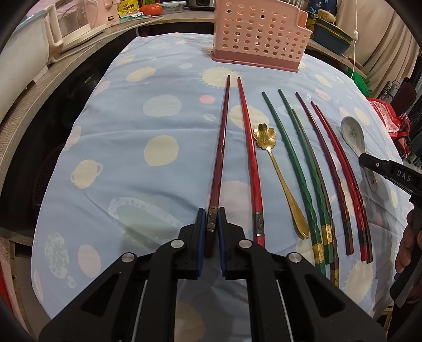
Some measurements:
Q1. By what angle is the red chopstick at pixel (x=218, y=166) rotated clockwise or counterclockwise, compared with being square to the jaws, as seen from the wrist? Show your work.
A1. Ends: upper (x=229, y=75); lower (x=206, y=257)
Axis, lower to upper (right, down, forward): x=0.13, y=-0.87, z=0.47
Fingers: x=-0.01, y=-0.27, z=0.96
Result: Clockwise by 10 degrees.

